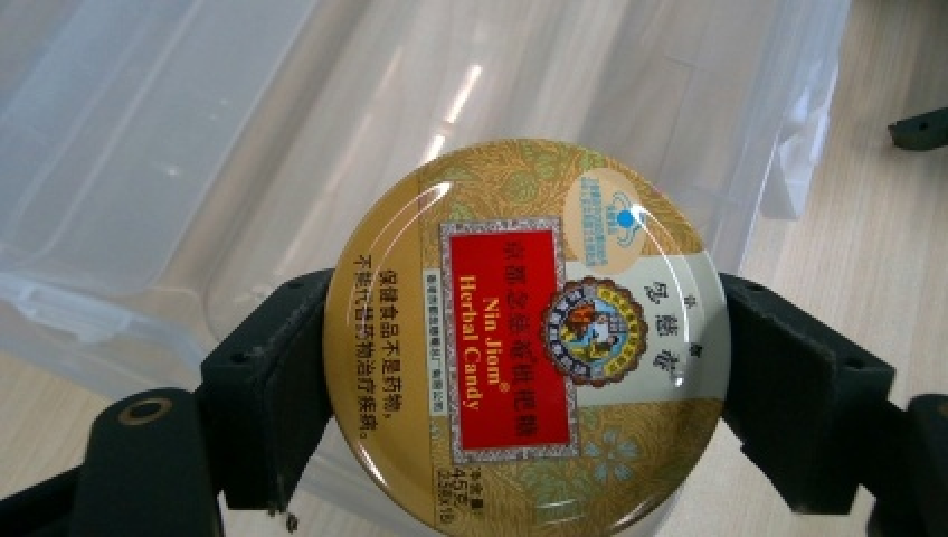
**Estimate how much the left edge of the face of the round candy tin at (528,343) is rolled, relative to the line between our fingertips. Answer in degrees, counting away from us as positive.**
0

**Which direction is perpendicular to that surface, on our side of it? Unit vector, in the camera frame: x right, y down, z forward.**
[0.00, -0.07, -1.00]

